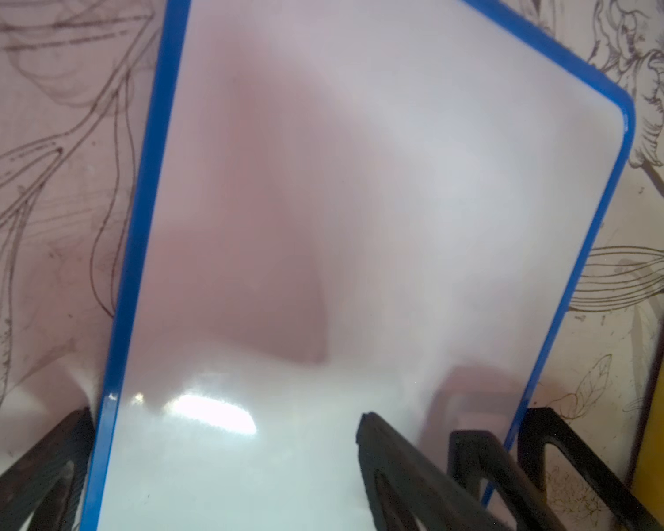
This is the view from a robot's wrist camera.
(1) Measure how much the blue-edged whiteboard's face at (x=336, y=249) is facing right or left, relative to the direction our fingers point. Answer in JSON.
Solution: {"direction": "right", "degrees": 16}
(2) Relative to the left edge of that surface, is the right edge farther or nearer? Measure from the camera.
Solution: Farther.
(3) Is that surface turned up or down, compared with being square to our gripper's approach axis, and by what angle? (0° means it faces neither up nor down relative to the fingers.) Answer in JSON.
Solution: {"direction": "up", "degrees": 13}
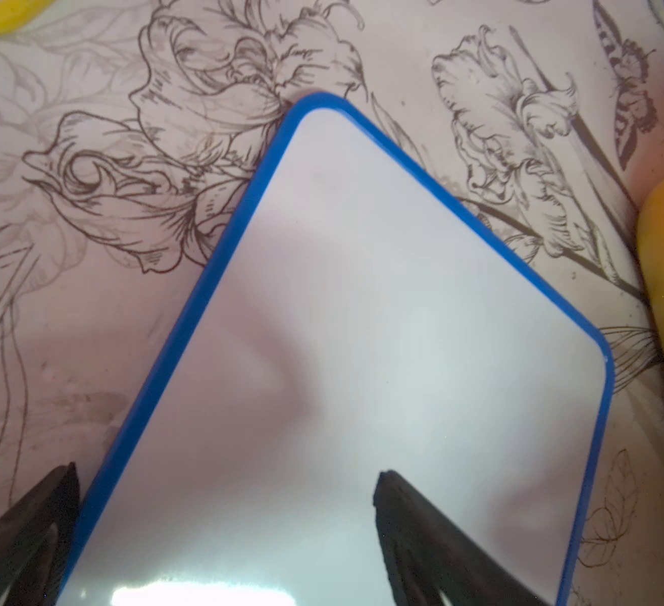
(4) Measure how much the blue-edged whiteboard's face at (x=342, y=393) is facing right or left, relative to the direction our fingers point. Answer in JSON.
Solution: {"direction": "right", "degrees": 21}
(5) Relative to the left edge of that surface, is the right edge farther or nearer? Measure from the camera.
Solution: Farther.
